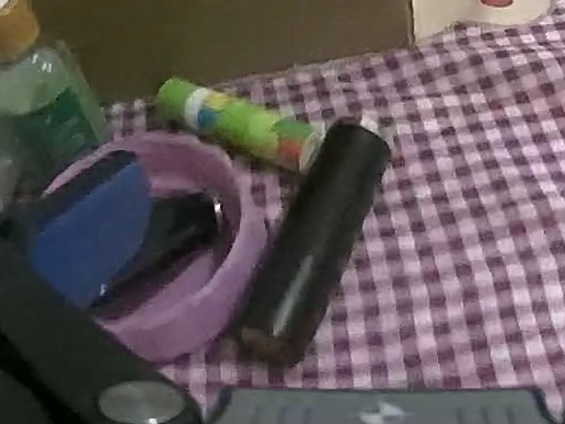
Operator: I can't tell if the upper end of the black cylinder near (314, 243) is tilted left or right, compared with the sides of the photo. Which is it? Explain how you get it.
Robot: Ends: upper (369, 124); lower (259, 360)
Result: Right.
